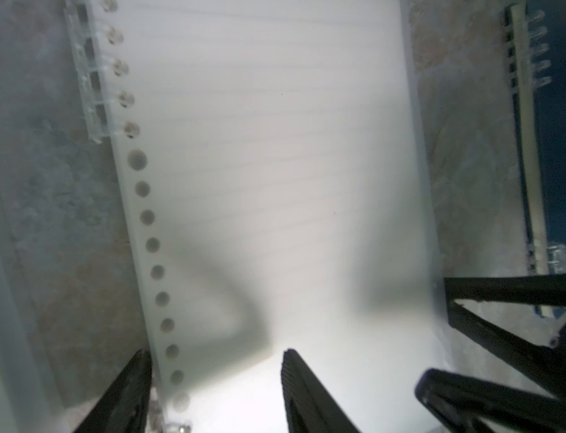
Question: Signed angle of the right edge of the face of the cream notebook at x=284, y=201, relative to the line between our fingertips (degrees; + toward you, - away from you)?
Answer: -16

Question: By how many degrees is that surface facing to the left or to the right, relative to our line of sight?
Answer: 32 degrees right

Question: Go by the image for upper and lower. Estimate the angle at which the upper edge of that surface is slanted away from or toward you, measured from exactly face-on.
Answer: 0 degrees

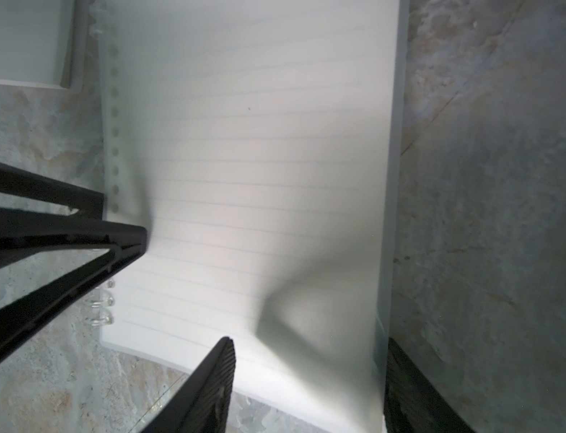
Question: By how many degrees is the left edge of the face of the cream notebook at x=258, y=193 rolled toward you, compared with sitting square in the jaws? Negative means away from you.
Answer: -17

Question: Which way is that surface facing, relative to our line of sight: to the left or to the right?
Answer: left

